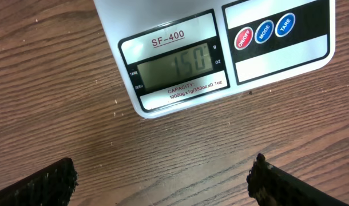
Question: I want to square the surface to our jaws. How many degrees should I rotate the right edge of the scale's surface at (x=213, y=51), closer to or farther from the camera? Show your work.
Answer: Normal (right, down, forward): (0.06, 0.32, -0.95)
Line between the fingertips: (1.00, 0.01, 0.04)
Result: turn it 1 degree closer to the camera

